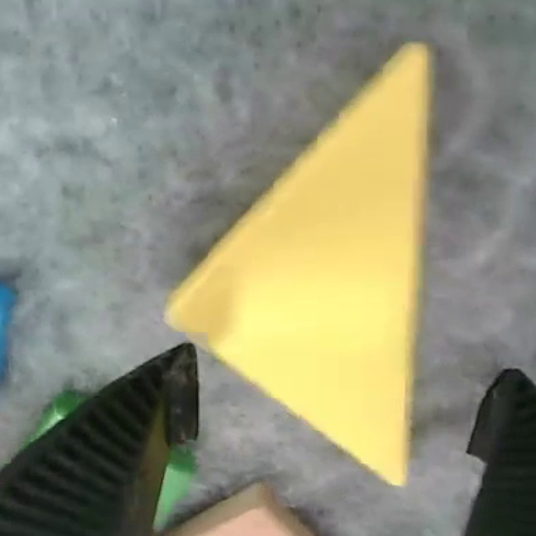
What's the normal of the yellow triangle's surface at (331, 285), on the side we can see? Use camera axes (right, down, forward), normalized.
x=-0.02, y=0.41, z=-0.91
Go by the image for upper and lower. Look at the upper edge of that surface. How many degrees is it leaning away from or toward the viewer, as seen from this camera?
26 degrees toward the viewer
